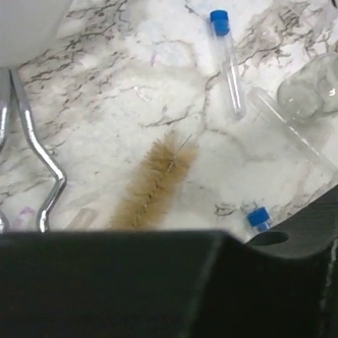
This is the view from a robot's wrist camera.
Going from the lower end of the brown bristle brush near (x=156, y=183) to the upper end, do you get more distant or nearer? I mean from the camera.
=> more distant
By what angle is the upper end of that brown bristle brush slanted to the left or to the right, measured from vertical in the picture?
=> 30° right
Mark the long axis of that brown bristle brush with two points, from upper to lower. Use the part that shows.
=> (x=182, y=136) and (x=127, y=234)
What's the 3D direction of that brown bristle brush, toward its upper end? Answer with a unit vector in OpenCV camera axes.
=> (0.40, -0.85, 0.34)
